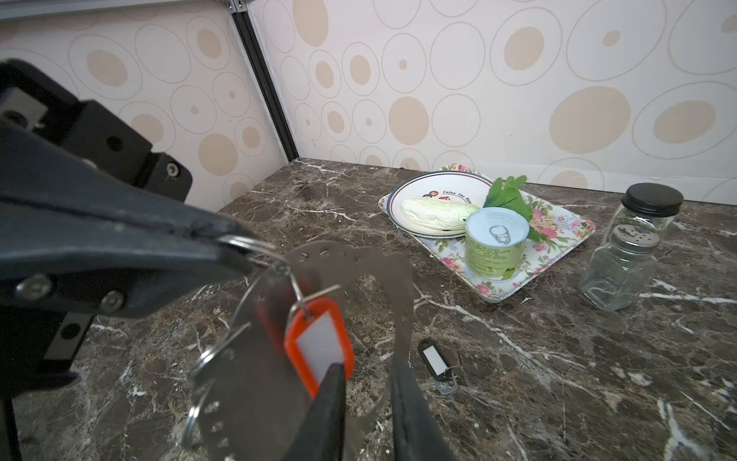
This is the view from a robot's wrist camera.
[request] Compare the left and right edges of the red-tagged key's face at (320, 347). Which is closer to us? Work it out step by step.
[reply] Normal (right, down, forward): x=0.35, y=0.08, z=-0.93
Result: the left edge
